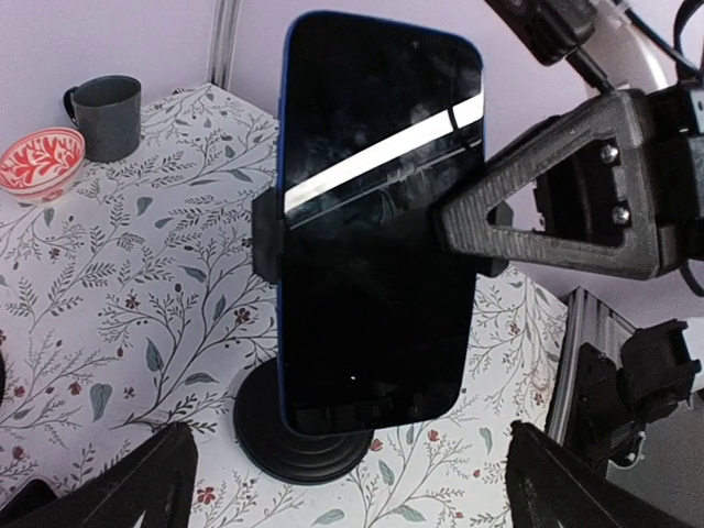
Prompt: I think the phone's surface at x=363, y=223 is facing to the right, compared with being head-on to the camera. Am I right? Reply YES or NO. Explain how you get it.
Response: Normal (right, down, forward): (0.25, 0.20, -0.95)
Result: YES

